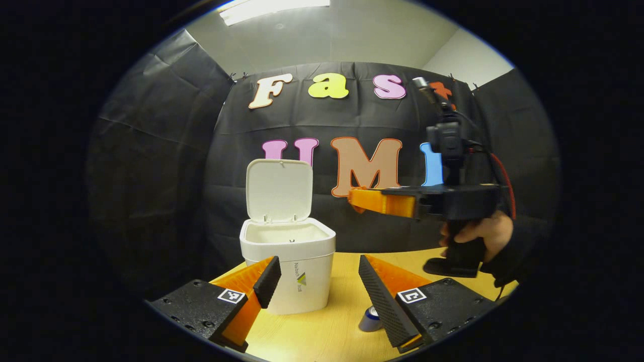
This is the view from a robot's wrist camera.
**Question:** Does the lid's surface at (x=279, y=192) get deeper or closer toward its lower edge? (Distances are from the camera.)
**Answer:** Deeper.

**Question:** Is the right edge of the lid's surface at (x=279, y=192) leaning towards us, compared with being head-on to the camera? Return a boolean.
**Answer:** False

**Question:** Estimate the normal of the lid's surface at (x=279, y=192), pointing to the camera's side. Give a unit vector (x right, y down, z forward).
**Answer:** x=0.47, y=0.10, z=-0.88

